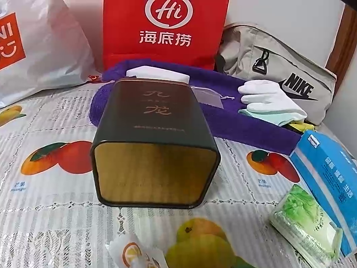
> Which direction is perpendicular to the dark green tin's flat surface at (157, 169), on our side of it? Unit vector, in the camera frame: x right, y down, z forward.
x=0.11, y=0.56, z=-0.82
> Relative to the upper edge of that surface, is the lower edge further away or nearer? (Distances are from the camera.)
Further away.
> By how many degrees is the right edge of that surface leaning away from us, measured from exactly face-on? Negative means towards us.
3
